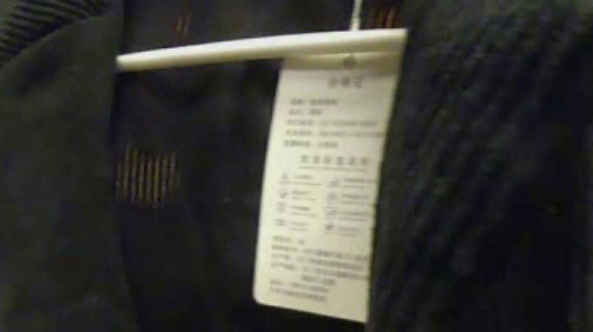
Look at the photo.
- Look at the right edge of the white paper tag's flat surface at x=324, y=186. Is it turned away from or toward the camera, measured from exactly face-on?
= toward the camera
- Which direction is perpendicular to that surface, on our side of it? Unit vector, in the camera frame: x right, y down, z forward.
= x=-0.46, y=-0.03, z=-0.89
